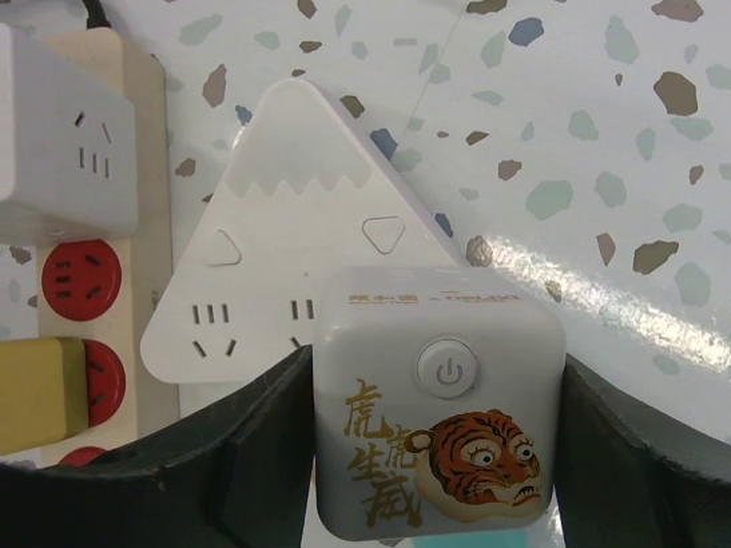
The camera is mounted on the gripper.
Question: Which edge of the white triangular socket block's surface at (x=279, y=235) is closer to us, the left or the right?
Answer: right

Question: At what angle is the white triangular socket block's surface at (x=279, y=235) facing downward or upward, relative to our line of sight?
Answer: down by 2°

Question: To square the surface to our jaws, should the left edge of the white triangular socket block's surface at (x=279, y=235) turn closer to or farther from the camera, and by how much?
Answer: turn it closer to the camera by 7°

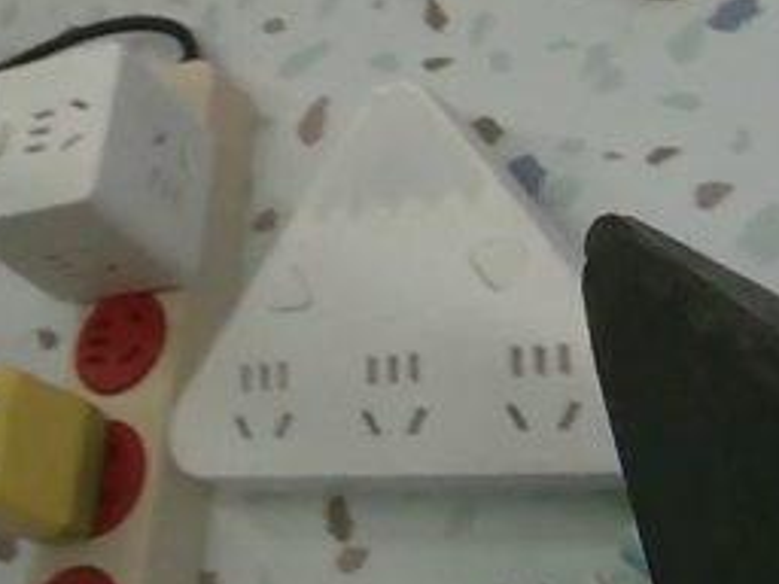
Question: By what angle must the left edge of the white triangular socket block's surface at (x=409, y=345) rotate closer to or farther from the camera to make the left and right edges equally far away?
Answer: turn it closer to the camera by 25°

